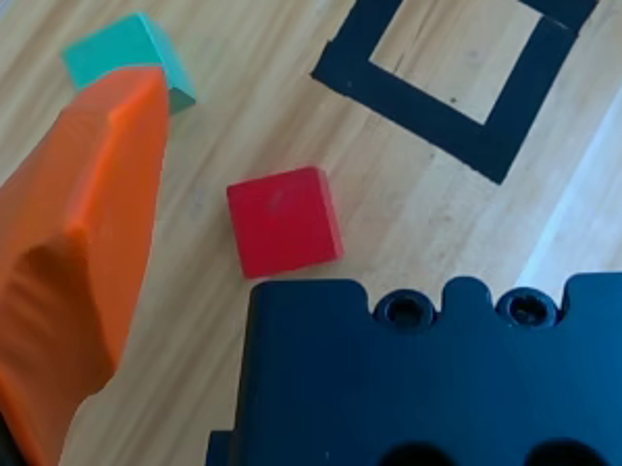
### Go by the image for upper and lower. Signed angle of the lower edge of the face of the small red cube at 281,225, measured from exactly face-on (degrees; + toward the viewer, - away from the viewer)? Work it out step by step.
Normal (right, down, forward): (-0.14, -0.01, -0.99)
Result: 1

